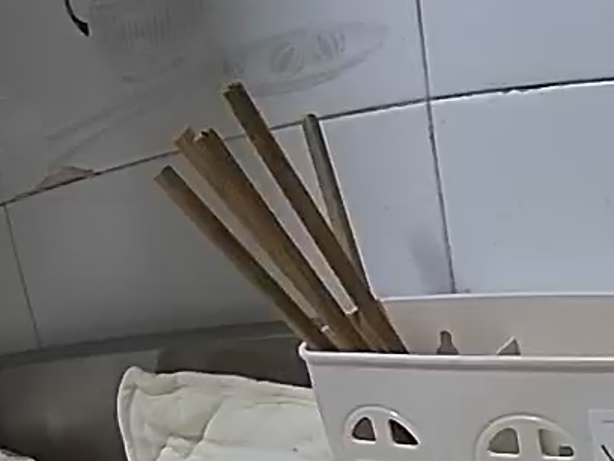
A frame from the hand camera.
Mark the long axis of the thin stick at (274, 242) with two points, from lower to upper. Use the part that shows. (360, 354) and (190, 129)
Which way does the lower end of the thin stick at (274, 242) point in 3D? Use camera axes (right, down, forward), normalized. (0.57, 0.77, 0.29)
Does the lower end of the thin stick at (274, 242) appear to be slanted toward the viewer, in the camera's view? No
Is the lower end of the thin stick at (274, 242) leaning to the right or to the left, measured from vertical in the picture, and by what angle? 37 degrees to the right
